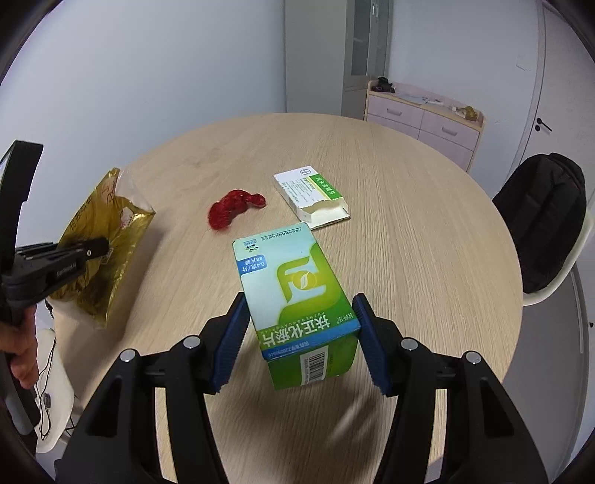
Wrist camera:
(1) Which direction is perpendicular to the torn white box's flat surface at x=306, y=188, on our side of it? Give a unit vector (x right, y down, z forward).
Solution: [-0.04, -0.69, -0.73]
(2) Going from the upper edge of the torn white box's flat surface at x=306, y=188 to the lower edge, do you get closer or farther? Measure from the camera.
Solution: Closer
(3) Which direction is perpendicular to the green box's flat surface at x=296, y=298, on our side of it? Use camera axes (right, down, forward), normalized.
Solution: [0.00, -0.64, -0.77]
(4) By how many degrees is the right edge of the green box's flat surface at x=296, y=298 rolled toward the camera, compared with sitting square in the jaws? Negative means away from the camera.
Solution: -1
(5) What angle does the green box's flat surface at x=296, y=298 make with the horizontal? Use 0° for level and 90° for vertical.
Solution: 4°
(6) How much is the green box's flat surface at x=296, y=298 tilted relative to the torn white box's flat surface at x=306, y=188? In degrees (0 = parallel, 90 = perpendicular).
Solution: 4°
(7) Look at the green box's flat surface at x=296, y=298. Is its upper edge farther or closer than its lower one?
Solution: Farther
